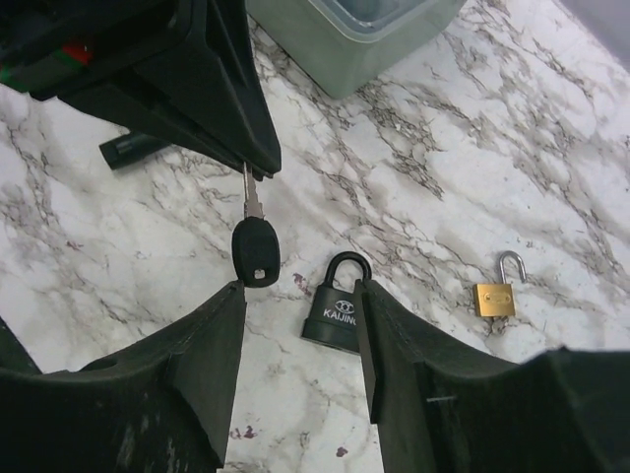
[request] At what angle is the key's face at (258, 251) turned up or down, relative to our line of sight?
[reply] 6 deg up.
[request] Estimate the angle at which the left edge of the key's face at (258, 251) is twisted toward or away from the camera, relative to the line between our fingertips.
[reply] 54 deg toward the camera.
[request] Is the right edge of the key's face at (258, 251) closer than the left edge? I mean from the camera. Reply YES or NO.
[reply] NO
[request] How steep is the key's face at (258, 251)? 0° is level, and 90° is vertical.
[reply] 46 deg.
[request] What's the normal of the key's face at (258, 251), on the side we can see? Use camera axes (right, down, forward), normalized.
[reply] [0.80, -0.10, -0.59]
